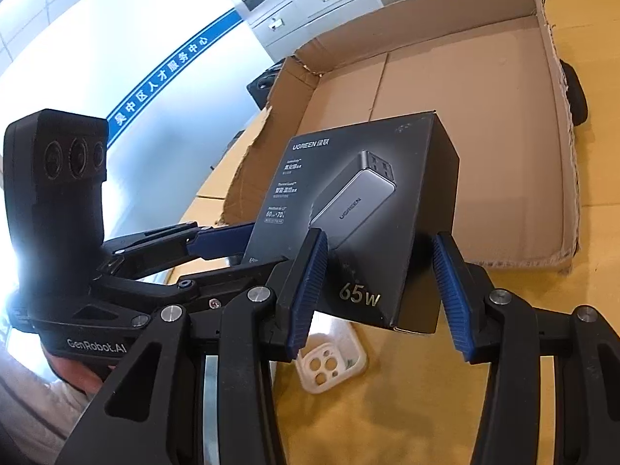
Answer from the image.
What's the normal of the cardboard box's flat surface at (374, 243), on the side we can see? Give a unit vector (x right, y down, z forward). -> (-0.61, -0.33, -0.72)
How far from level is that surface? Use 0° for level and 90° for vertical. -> 14°
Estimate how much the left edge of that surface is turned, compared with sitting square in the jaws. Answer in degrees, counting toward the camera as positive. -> -27
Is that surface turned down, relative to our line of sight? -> no
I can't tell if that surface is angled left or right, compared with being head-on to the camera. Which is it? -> left
